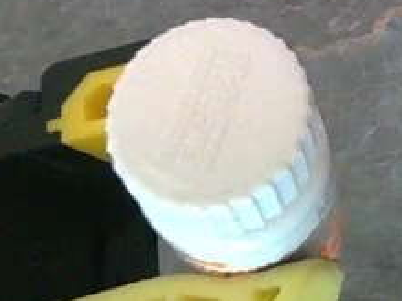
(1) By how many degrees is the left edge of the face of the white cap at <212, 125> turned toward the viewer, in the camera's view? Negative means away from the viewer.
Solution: -12
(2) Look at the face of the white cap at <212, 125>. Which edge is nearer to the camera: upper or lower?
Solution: the lower edge
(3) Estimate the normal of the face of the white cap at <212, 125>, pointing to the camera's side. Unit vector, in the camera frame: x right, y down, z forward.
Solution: (-0.21, -0.35, -0.91)
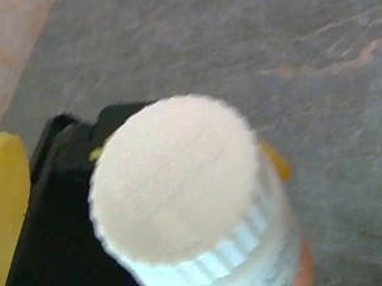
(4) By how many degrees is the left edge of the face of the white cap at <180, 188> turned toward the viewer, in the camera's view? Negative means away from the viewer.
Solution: -18
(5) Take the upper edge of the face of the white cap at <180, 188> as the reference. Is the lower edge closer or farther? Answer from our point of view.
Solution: closer
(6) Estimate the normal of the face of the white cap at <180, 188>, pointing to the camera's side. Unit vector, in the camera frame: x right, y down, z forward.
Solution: (-0.28, -0.44, -0.86)
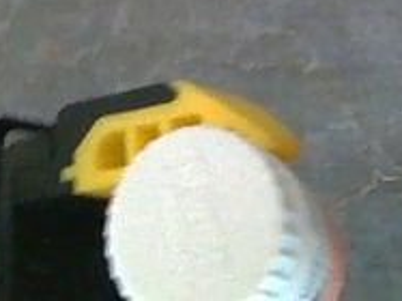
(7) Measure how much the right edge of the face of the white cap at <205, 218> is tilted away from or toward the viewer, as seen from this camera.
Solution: 15° toward the viewer
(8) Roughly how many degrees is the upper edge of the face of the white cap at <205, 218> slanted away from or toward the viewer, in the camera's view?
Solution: 8° away from the viewer
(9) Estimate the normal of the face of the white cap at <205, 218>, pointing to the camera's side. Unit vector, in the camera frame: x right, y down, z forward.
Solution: (-0.26, -0.20, -0.94)
